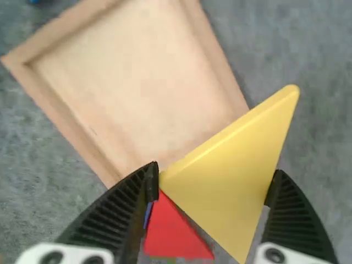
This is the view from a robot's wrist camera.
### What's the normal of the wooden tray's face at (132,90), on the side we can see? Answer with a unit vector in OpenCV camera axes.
(0.05, 0.40, -0.91)

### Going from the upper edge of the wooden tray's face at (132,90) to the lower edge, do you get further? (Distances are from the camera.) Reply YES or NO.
YES

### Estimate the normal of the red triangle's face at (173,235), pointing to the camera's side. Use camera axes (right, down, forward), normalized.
(0.03, 0.42, -0.91)

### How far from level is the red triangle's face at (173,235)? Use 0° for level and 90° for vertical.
2 degrees

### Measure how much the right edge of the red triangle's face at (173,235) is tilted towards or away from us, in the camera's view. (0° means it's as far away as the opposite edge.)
away by 2 degrees

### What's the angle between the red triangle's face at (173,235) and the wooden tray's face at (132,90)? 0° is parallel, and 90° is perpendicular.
1 degree

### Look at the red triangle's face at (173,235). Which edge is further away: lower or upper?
lower

